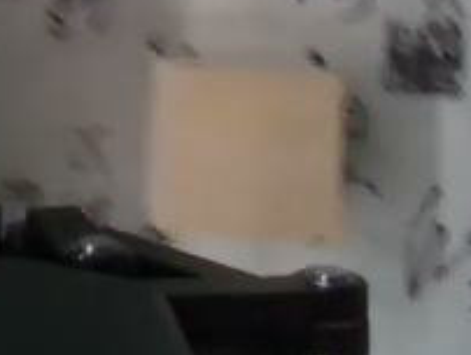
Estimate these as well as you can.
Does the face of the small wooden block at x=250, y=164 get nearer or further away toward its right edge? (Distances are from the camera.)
Further away.
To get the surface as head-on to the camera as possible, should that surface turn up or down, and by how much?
Turn it 9° up.
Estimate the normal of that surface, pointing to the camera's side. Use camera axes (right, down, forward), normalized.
[0.17, 0.17, -0.97]
